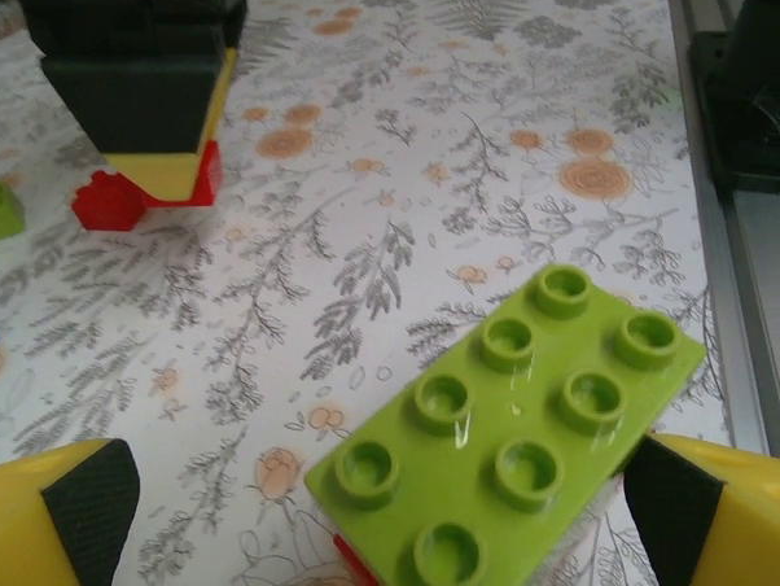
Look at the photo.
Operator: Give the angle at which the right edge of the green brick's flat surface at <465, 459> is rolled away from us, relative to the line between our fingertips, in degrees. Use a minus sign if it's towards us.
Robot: -2
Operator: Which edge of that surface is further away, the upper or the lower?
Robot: The upper edge
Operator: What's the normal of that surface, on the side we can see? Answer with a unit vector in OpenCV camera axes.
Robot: (-0.02, -0.64, -0.77)
